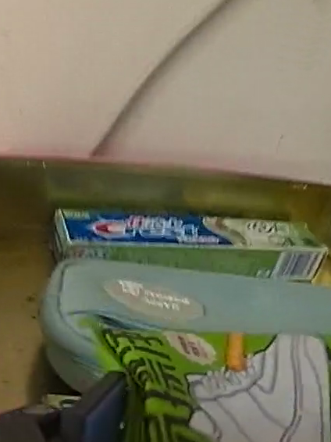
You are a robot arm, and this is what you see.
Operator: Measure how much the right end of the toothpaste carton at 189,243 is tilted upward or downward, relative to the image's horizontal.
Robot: 6 degrees down
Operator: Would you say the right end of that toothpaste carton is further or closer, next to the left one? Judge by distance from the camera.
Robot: further
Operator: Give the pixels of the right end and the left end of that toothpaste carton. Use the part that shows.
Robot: 326,256 and 53,230
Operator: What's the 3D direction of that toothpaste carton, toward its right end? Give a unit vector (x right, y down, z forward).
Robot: [0.93, 0.10, 0.36]
